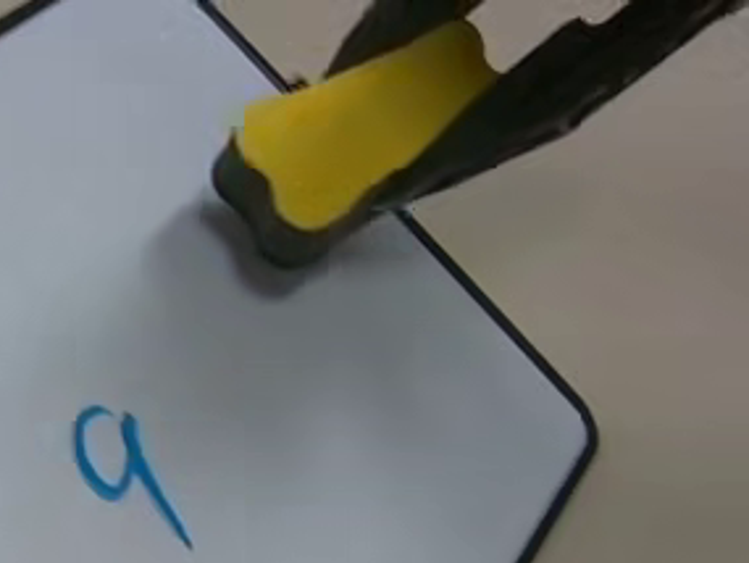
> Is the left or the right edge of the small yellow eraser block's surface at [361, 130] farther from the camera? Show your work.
Normal (right, down, forward): (0.40, -0.43, -0.81)
Result: Right
